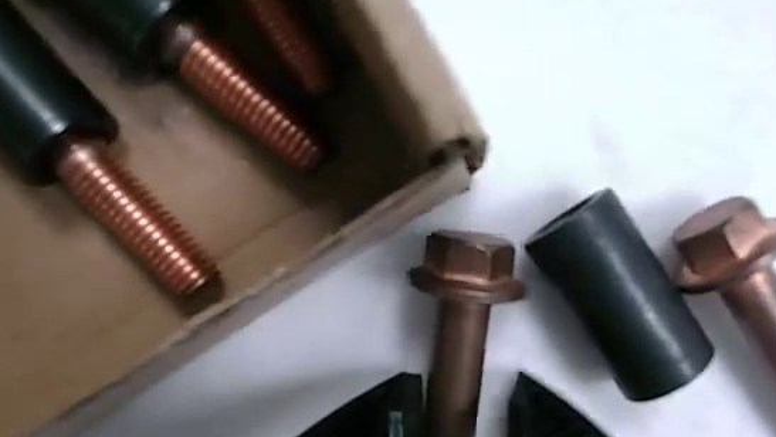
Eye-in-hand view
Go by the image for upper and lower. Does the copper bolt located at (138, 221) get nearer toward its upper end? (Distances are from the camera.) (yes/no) No.
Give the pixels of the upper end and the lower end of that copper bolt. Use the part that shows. (63, 144) and (205, 290)
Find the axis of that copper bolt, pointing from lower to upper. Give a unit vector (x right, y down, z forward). x=-0.68, y=-0.73, z=0.11
